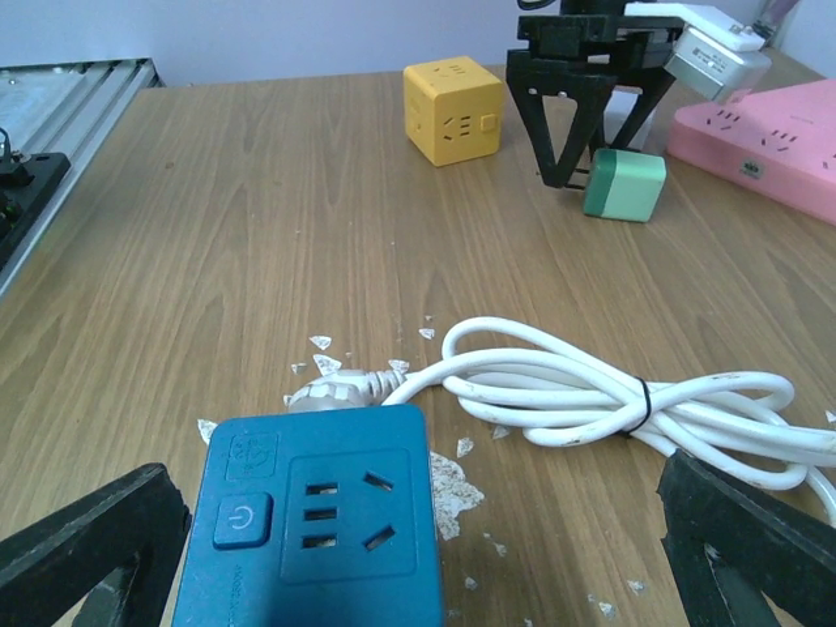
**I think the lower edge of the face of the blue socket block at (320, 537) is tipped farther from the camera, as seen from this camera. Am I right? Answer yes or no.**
no

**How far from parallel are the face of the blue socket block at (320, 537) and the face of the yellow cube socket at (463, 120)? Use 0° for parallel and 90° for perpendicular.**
88 deg

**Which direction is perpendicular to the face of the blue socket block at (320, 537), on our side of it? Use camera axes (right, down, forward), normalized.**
x=-0.04, y=-0.67, z=-0.74

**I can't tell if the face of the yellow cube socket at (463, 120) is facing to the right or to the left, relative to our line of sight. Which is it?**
to the right

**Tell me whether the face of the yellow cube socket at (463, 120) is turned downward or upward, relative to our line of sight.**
downward

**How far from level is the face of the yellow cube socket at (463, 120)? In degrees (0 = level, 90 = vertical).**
89 deg

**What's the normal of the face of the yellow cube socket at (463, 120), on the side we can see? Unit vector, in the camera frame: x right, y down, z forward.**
x=0.35, y=0.66, z=-0.66

